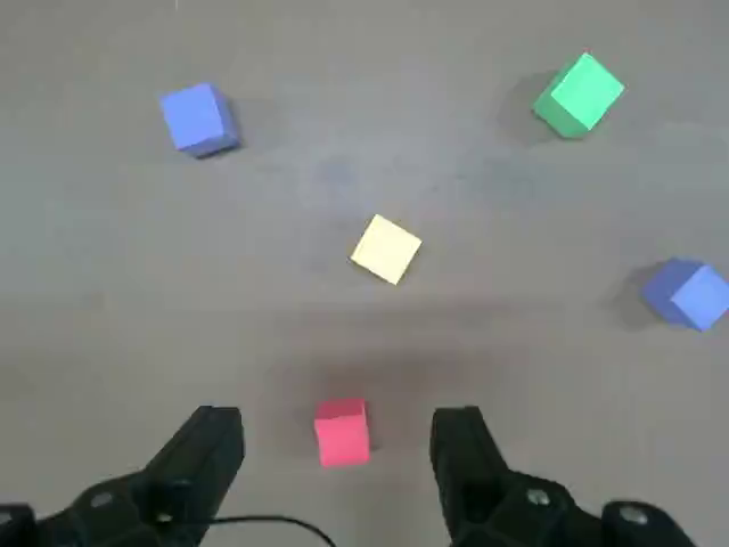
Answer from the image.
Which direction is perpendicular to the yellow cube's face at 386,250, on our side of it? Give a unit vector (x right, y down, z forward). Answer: [-0.01, 0.13, -0.99]
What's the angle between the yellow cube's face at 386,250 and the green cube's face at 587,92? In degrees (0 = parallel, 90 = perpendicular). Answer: 3 degrees.
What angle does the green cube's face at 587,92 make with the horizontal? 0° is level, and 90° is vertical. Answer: 2 degrees.
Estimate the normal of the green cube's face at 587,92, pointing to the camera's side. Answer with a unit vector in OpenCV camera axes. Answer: [0.04, 0.12, -0.99]
